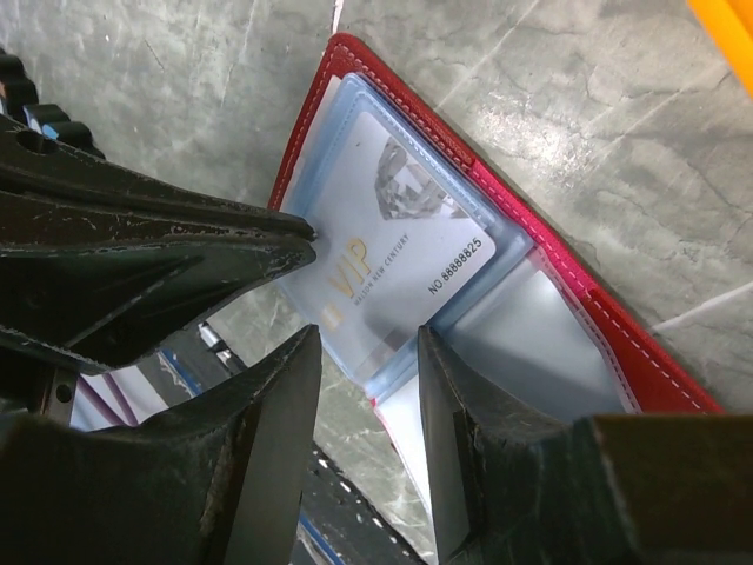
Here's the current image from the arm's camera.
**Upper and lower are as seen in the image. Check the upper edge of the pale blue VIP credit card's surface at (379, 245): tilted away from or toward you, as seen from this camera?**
Toward

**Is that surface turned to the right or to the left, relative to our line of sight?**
Left

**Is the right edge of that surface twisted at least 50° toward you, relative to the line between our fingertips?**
No

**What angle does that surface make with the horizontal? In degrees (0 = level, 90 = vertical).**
1°

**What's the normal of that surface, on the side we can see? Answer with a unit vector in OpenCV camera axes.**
[-0.66, 0.32, -0.68]

